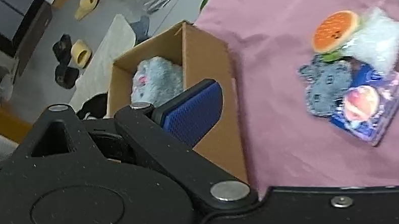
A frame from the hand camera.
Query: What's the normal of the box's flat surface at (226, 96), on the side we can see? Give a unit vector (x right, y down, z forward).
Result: (0.63, -0.34, -0.70)
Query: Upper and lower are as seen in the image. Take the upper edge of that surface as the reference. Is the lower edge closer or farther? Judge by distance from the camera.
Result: closer
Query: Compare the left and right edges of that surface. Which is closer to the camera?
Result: left
